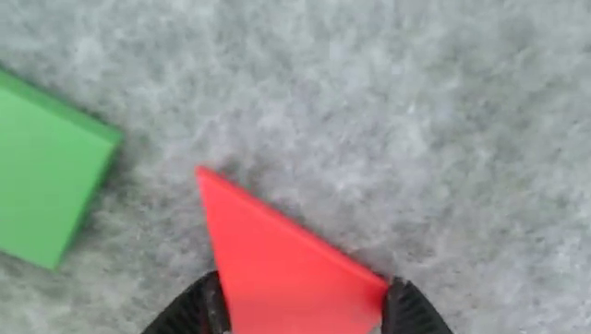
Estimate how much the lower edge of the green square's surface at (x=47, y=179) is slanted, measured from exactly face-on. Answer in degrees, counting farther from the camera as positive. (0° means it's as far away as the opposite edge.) 23
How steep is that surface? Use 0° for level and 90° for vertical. 0°
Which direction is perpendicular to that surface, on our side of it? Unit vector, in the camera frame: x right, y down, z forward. (0.12, 0.33, -0.94)
